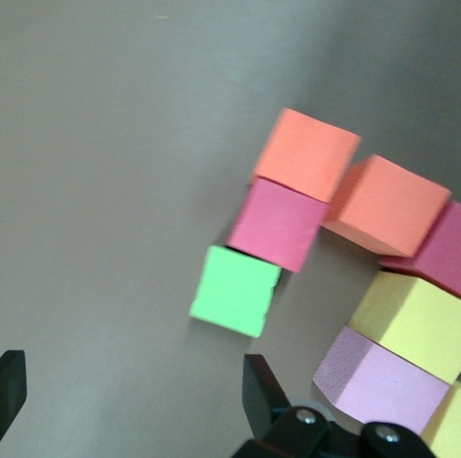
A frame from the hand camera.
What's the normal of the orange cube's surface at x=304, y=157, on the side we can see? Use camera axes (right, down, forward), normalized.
x=0.06, y=-0.04, z=-1.00

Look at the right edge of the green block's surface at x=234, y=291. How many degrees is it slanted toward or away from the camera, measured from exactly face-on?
4° away

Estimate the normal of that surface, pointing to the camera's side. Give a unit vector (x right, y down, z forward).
x=0.06, y=-0.02, z=-1.00

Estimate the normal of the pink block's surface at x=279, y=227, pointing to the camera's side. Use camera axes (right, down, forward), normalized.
x=0.06, y=-0.04, z=-1.00

